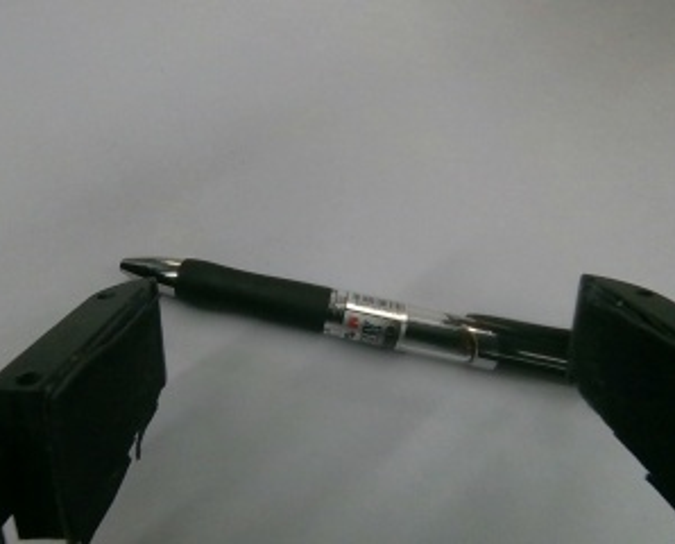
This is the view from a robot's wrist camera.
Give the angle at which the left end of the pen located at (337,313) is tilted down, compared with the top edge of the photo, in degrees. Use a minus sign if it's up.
-12
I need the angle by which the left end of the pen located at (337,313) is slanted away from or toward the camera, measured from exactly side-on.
3 degrees toward
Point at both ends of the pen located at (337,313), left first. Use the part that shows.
(120,268) and (568,360)
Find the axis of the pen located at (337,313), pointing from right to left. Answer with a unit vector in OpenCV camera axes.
x=-0.98, y=-0.20, z=-0.03
